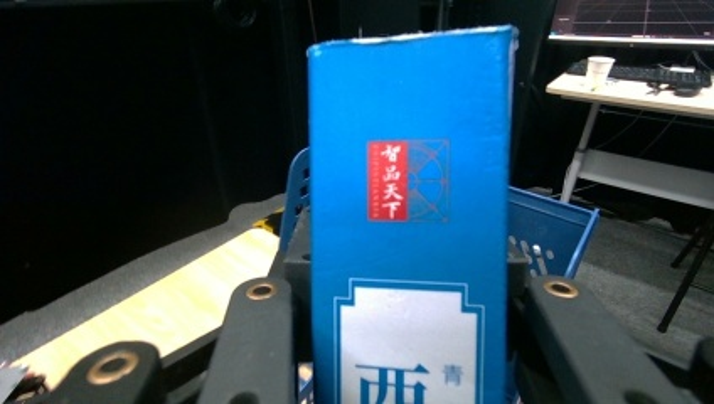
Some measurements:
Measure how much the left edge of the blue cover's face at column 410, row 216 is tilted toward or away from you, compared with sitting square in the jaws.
Away by 10 degrees

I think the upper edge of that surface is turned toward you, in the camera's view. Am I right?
Yes

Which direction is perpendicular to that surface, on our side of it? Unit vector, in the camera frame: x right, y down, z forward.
[-0.17, 0.13, -0.98]

